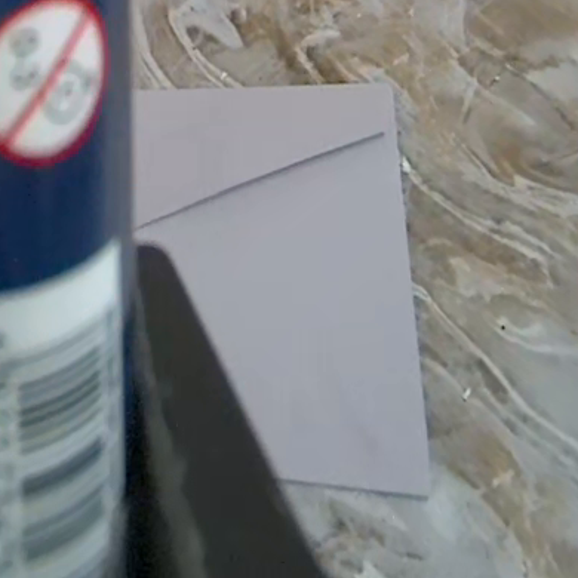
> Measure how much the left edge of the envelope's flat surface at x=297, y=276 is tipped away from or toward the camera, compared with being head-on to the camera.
Away from the camera by 7 deg
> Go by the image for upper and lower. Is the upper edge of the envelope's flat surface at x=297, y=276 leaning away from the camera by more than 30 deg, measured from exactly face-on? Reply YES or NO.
NO
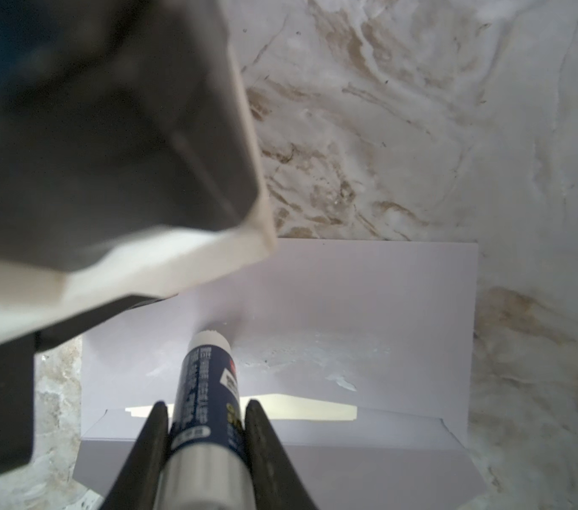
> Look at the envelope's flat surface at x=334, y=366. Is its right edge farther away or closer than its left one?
Farther away
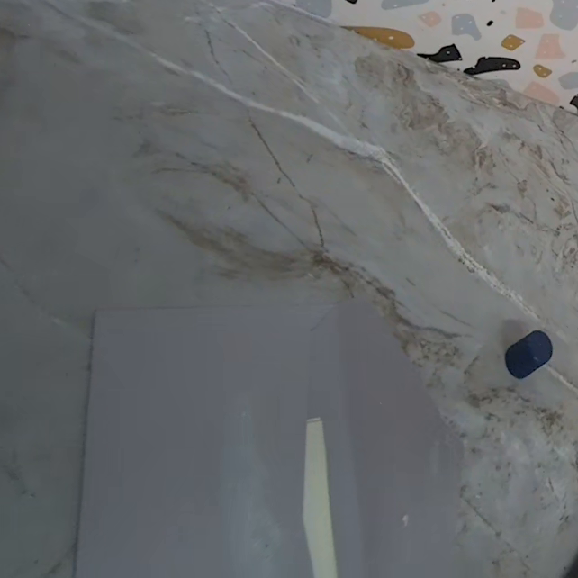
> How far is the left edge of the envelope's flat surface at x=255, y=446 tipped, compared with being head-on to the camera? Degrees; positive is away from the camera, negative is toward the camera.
-28
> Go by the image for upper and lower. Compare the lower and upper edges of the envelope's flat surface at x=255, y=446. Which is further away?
The upper edge
